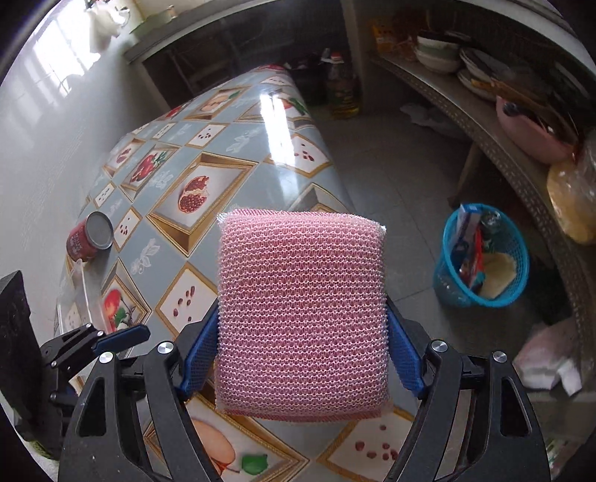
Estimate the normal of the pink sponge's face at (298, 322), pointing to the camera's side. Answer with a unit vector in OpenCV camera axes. (-0.04, -0.33, -0.94)
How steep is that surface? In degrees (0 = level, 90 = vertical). 15°
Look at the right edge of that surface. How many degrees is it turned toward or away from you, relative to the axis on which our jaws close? 1° toward me
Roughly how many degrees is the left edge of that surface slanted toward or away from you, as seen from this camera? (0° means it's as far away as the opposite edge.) 2° away from me
